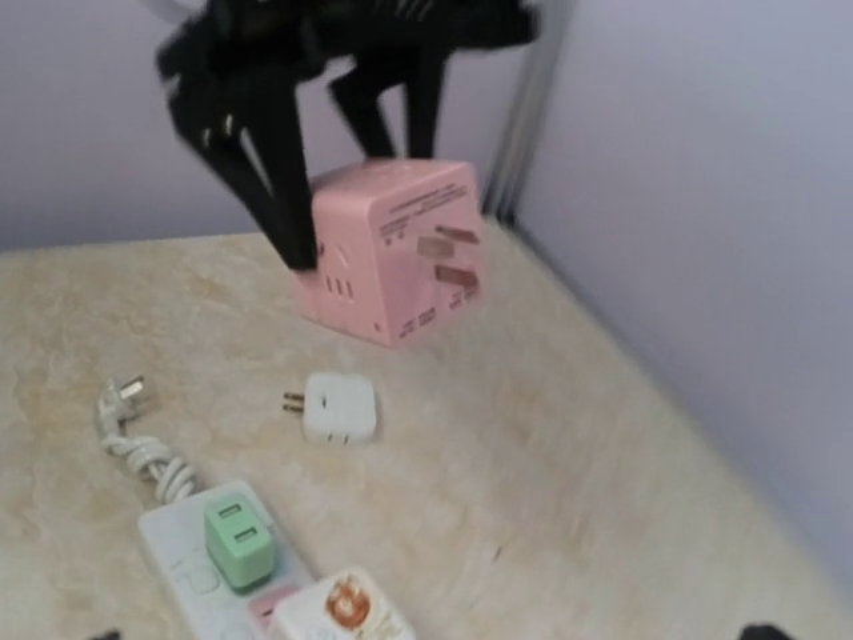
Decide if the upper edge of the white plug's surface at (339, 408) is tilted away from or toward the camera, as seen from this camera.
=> Away.
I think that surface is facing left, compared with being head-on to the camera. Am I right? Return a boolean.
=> False
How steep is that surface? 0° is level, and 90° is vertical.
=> 2°.
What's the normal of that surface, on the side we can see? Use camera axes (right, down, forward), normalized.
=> x=0.22, y=-0.77, z=-0.60
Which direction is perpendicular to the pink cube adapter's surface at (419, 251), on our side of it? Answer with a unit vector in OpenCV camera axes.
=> x=0.70, y=0.19, z=-0.69
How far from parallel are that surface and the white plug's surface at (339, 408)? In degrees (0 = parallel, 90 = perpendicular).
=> 65°.
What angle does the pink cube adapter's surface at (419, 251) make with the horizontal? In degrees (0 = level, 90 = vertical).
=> 65°.
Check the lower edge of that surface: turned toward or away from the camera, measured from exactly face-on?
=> Away.
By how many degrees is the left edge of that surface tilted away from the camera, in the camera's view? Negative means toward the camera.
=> -44
